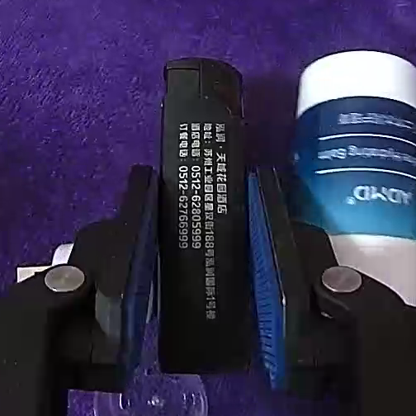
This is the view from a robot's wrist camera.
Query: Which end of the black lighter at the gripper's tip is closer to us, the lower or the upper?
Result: the lower end
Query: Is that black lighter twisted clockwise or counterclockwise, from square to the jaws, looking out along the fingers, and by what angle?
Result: counterclockwise by 1°
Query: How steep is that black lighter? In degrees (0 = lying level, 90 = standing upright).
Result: 1°
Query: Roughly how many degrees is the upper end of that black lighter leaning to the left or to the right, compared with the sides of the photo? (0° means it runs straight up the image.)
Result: to the left by 1°
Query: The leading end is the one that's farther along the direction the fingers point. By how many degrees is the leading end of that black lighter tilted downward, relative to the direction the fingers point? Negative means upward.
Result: -46
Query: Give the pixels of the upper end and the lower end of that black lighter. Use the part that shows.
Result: column 201, row 58 and column 206, row 373
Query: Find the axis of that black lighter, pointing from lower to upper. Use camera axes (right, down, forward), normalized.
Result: [-0.02, -0.98, 0.19]
